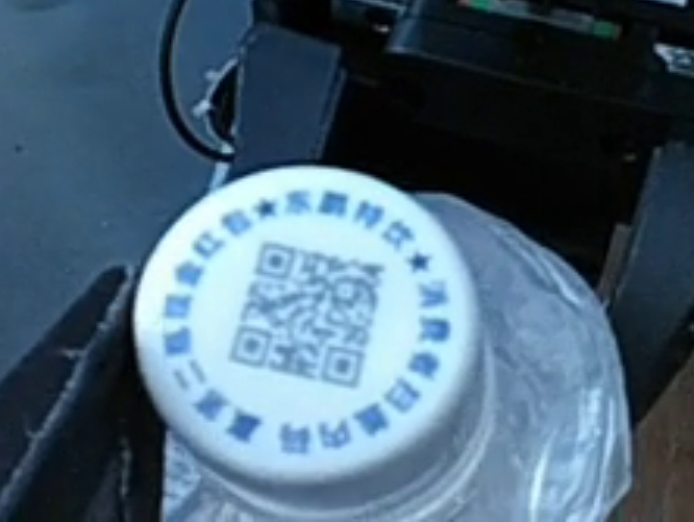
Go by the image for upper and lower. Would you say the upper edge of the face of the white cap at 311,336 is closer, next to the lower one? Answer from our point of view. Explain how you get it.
Normal (right, down, forward): [-0.14, -0.22, -0.96]
Result: no
